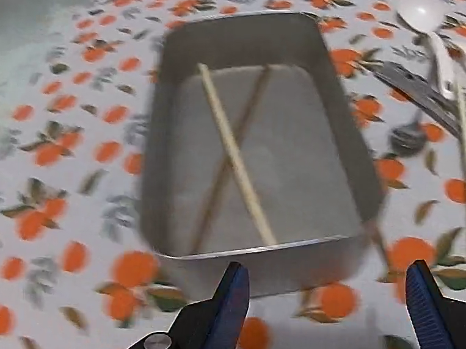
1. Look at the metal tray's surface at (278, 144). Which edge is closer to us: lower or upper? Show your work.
Normal (right, down, forward): [-0.11, -0.62, -0.78]
Result: the lower edge
